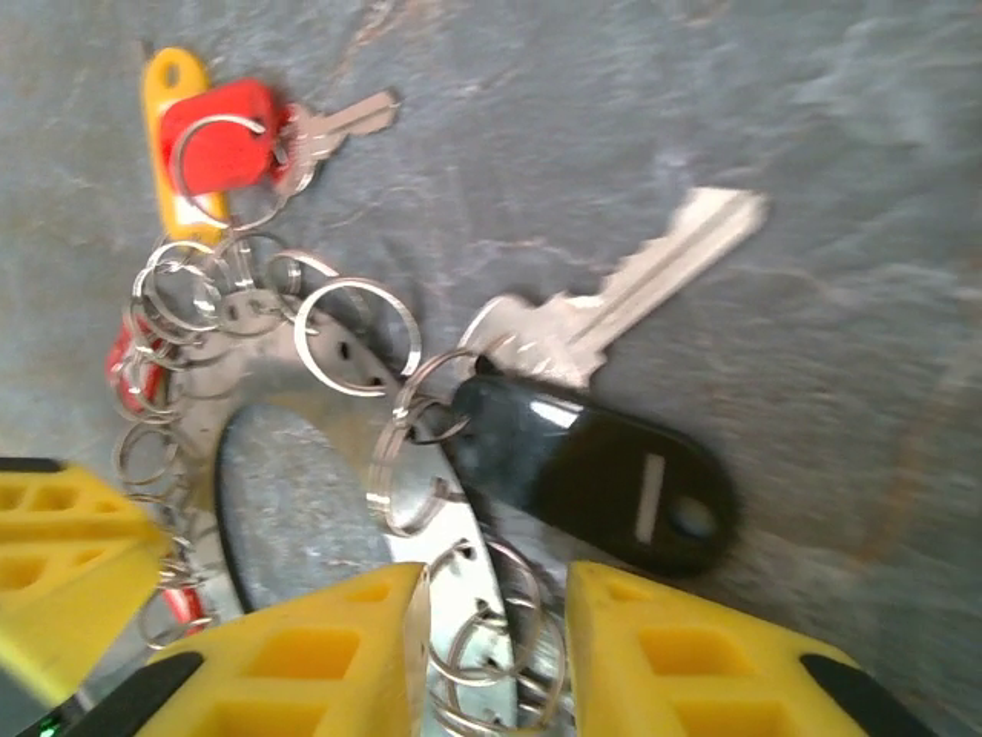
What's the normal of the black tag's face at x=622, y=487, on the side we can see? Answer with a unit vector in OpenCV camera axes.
(-0.60, 0.21, -0.77)
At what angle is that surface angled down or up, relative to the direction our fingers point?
12° up
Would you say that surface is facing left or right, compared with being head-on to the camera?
left
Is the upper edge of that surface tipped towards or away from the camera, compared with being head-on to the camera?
towards the camera
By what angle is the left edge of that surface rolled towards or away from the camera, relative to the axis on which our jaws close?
36° away from the camera
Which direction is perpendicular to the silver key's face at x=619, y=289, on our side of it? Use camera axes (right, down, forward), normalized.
(-0.64, 0.15, -0.75)
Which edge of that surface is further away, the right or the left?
the left edge
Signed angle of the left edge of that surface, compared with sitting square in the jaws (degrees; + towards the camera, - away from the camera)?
-40
